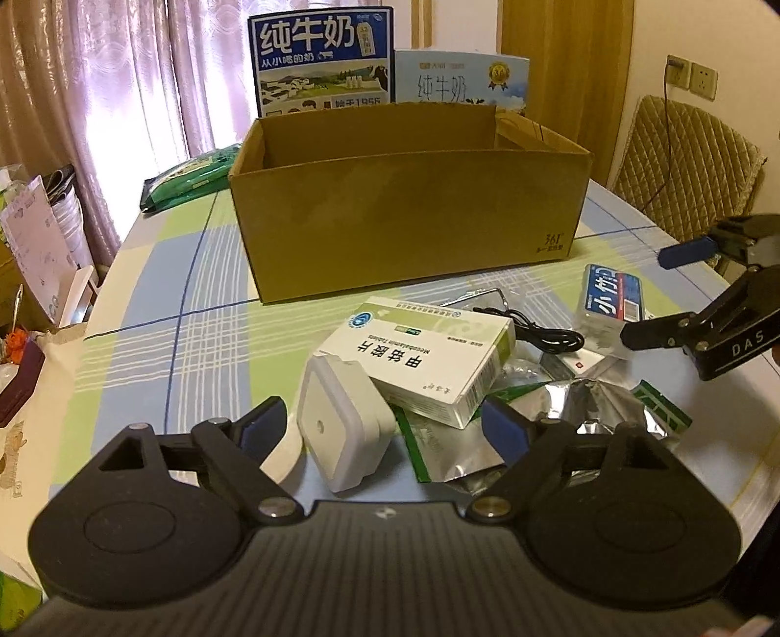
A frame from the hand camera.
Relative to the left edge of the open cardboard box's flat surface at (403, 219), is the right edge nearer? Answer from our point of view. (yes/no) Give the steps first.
Normal (right, down, forward): x=0.23, y=0.68, z=-0.69
Result: No

